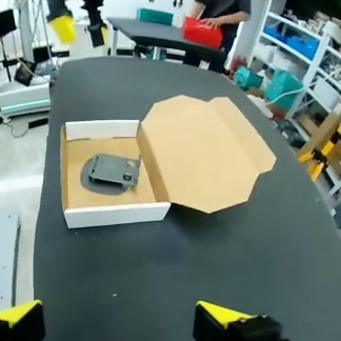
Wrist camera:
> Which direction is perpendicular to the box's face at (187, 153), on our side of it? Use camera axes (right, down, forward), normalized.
[-0.13, -0.59, -0.79]
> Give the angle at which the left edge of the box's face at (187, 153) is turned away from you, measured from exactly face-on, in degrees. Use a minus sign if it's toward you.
6
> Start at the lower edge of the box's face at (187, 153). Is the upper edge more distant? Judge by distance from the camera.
Yes.
